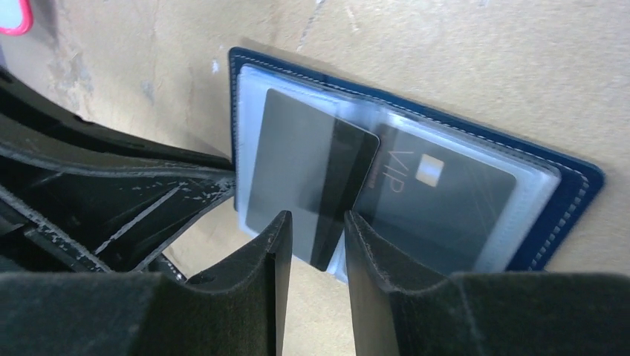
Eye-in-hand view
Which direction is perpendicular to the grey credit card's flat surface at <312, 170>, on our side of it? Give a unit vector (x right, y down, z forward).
(-0.56, 0.34, -0.75)
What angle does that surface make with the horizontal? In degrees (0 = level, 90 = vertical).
3 deg
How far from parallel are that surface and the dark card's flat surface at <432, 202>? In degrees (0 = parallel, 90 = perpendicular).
1 deg
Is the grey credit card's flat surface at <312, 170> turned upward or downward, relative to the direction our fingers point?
up
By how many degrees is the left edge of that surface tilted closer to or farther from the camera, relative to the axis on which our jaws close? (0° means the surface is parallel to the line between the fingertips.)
33 deg farther
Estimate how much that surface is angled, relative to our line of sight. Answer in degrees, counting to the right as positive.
-37
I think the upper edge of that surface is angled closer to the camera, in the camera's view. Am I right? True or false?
true
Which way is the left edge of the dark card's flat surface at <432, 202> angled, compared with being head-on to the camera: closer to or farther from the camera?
farther
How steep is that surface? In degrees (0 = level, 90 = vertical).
3 deg
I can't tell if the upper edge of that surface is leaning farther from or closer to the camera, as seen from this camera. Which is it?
closer
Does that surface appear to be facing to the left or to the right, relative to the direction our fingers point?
left
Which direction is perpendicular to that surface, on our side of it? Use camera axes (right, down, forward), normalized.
(-0.57, 0.32, -0.76)
